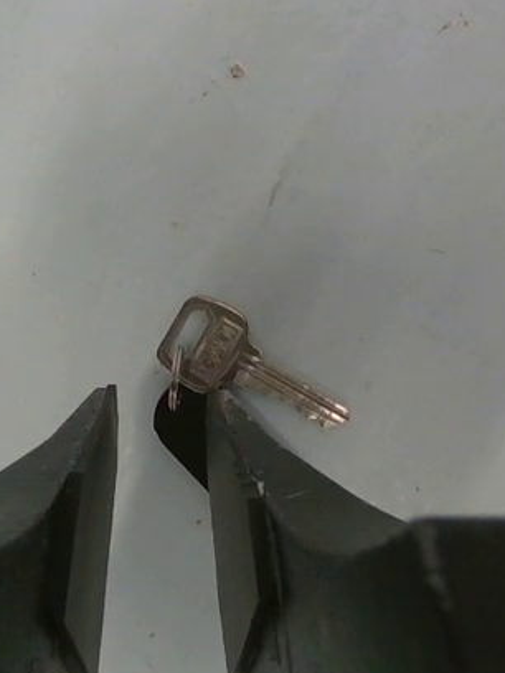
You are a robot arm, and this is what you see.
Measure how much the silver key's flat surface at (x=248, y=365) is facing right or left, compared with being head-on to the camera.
right by 2 degrees
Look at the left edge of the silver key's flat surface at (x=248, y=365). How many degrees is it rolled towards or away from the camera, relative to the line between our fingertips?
away by 5 degrees
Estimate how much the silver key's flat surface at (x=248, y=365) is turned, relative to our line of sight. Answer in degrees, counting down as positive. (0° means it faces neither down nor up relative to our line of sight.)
-2
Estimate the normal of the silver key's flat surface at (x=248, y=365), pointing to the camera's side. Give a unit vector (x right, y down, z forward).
x=0.04, y=-0.07, z=-1.00
